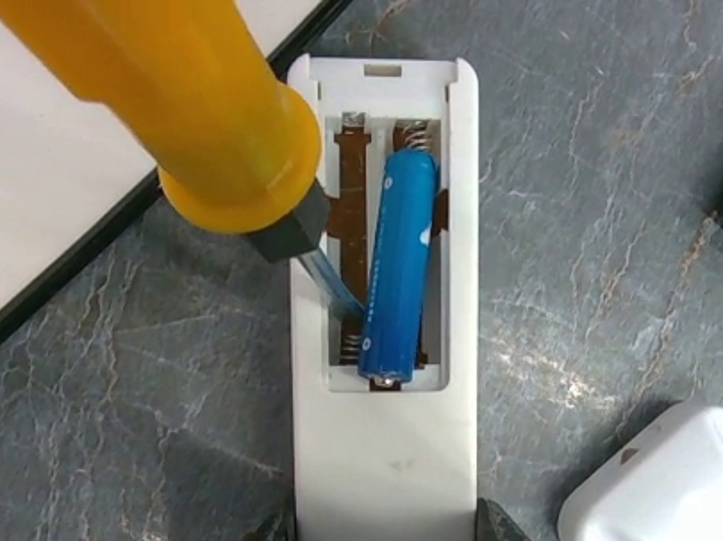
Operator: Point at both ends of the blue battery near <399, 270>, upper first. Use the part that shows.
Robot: <416, 149> and <384, 383>
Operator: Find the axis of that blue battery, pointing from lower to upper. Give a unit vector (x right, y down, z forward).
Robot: x=0.14, y=-0.97, z=0.18
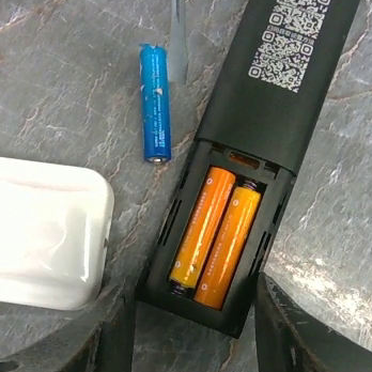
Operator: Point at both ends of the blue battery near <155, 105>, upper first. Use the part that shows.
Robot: <152, 44> and <159, 163>
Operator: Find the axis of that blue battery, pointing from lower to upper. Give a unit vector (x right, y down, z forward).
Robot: x=-0.06, y=-0.97, z=0.23
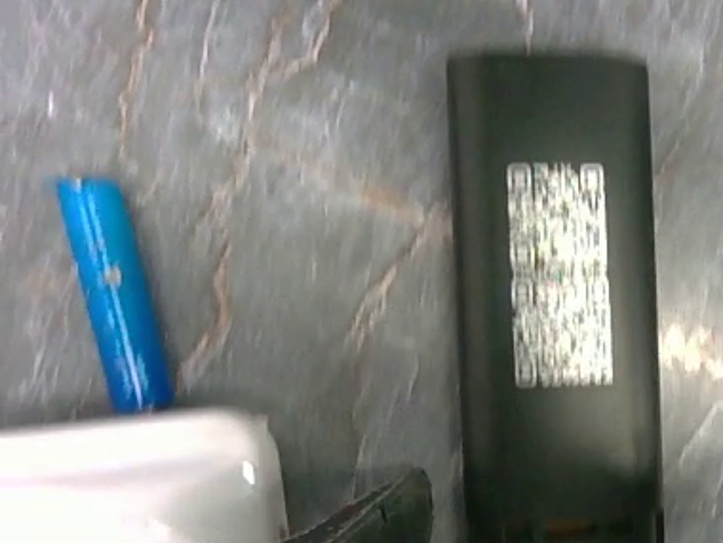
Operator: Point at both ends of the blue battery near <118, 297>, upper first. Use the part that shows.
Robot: <85, 176> and <149, 410>
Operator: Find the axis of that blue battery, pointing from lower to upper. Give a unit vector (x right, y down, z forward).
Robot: x=-0.21, y=-0.97, z=0.15
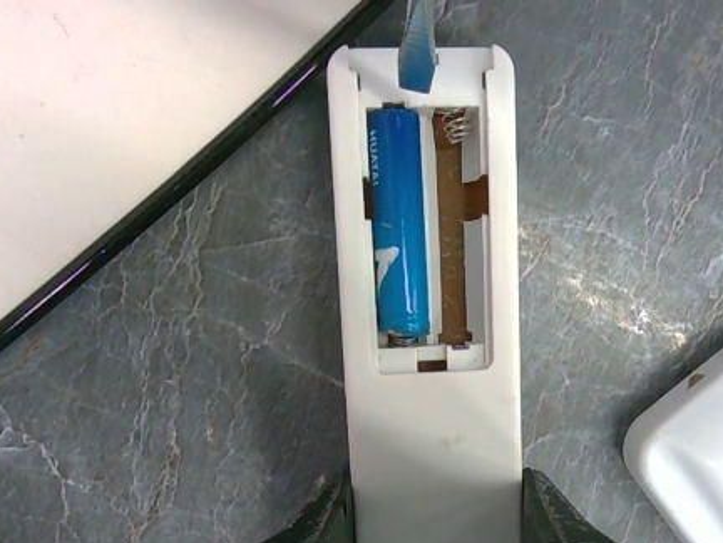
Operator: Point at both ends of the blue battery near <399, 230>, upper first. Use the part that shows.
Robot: <390, 107> and <407, 342>
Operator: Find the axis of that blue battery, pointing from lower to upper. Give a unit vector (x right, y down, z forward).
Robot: x=-0.07, y=-0.99, z=0.08
